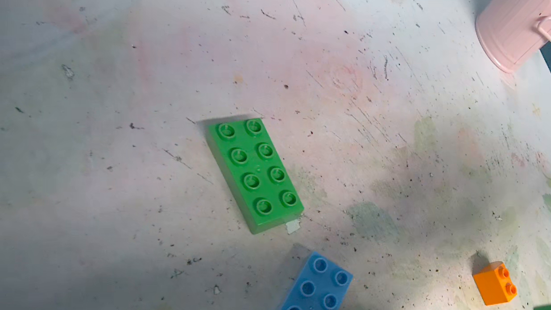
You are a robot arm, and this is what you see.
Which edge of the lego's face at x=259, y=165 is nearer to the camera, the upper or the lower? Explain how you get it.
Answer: Normal (right, down, forward): [0.15, -0.46, -0.88]
Result: lower
